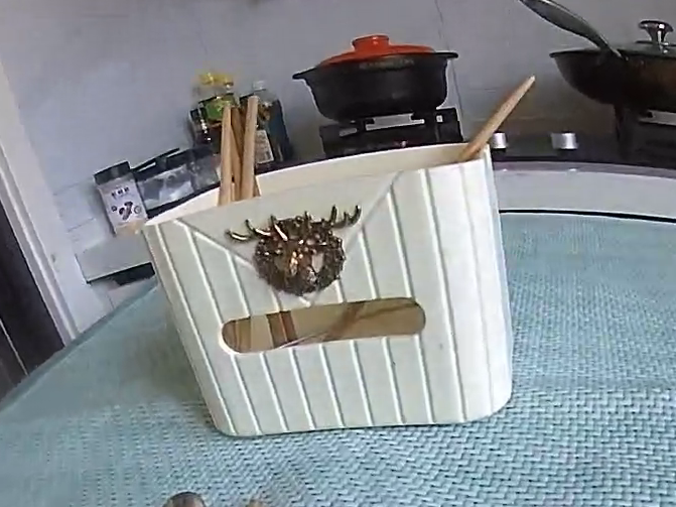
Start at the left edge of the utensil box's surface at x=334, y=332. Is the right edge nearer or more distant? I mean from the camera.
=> Nearer.
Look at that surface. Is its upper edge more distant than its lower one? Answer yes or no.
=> No.
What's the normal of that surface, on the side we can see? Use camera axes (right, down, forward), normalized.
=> x=-0.23, y=0.29, z=-0.93
